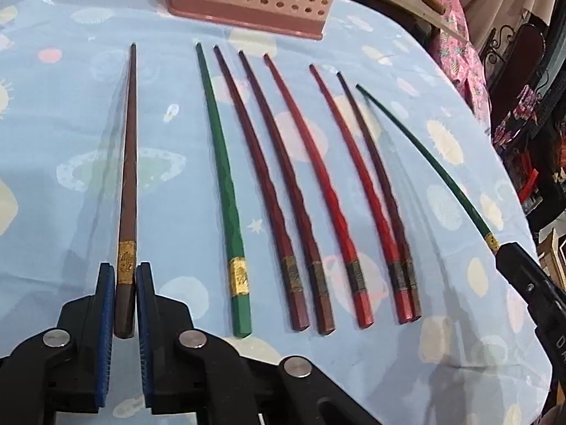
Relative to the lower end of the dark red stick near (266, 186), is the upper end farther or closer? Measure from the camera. farther
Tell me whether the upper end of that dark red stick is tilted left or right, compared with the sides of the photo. left
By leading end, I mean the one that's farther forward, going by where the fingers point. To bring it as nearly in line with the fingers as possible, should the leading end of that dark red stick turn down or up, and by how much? turn it 39 degrees down
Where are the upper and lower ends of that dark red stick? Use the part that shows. (215, 46) and (301, 330)
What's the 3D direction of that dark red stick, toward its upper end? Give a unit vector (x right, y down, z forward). (-0.27, -0.86, 0.44)
